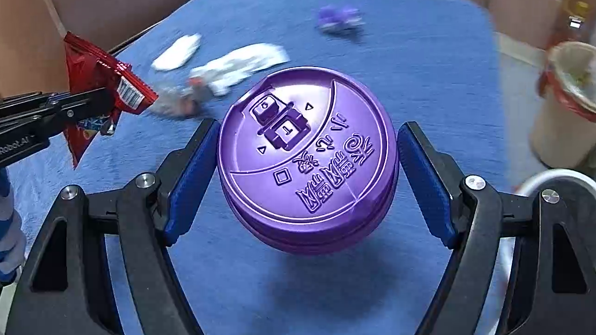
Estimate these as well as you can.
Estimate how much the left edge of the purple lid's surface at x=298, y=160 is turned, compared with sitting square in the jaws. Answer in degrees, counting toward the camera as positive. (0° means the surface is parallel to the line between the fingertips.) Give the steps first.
Normal (right, down, forward): x=-0.15, y=-0.29, z=-0.95
Line between the fingertips: x=1.00, y=0.01, z=-0.04
Result: -7
